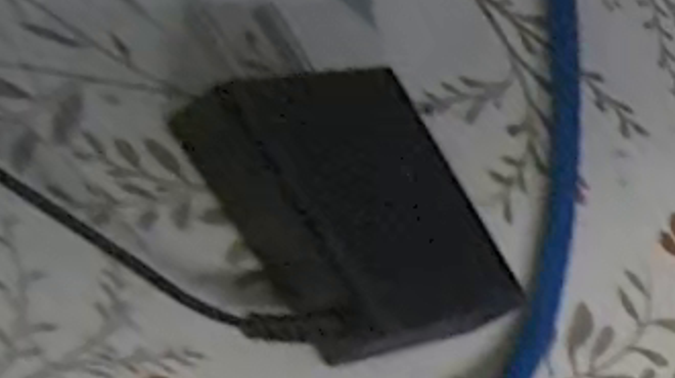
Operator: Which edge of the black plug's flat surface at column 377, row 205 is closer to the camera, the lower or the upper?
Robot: The lower edge.
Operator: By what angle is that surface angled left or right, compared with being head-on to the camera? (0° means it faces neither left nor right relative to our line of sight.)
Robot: Right by 25°.
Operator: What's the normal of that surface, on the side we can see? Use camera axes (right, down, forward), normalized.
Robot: [0.39, -0.34, -0.86]
